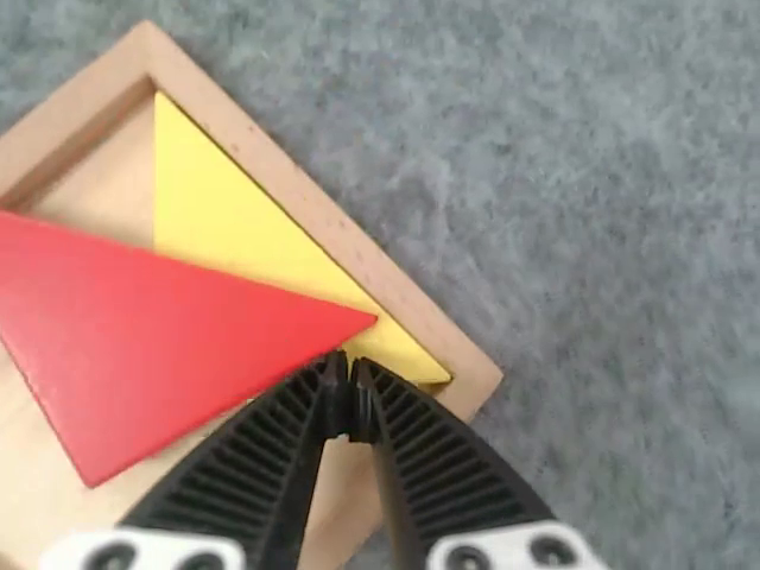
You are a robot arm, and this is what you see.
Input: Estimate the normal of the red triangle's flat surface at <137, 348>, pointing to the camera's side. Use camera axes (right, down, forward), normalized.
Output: [0.20, -0.12, -0.97]
